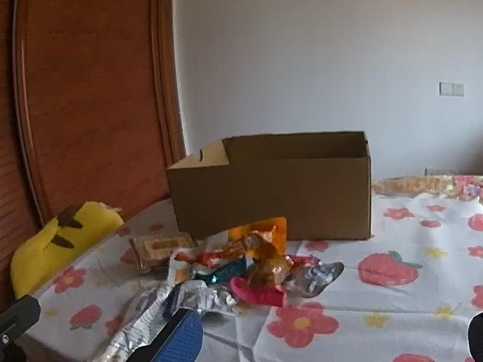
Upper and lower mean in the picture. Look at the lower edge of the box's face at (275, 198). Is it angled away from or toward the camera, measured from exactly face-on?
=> away from the camera
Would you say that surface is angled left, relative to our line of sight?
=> yes
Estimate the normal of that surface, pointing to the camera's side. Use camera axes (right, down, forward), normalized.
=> (-0.30, 0.35, -0.89)
